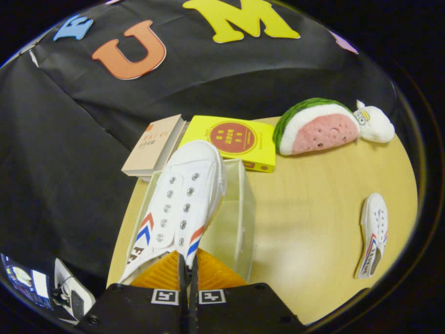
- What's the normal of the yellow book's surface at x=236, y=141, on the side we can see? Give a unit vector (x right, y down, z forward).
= [0.07, -0.47, -0.88]
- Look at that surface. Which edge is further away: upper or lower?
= Upper
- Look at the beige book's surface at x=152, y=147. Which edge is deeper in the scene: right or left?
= Left
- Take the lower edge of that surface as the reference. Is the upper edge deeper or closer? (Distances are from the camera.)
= Deeper
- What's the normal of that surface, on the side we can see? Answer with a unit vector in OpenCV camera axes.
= [-0.33, -0.54, -0.77]
